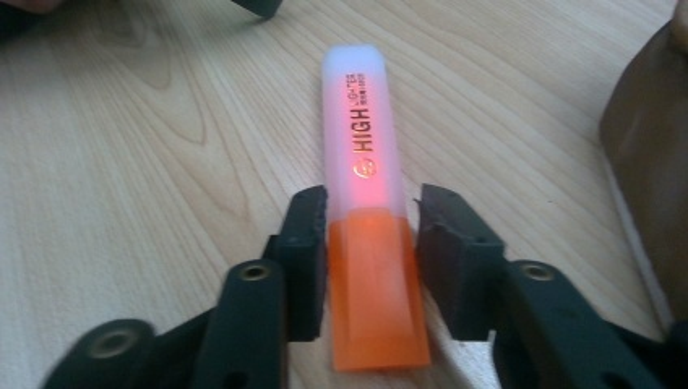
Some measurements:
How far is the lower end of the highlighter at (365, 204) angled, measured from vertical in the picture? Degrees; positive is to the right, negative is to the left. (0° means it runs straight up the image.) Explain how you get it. Ends: lower (384, 368); upper (347, 45)
Result: 7
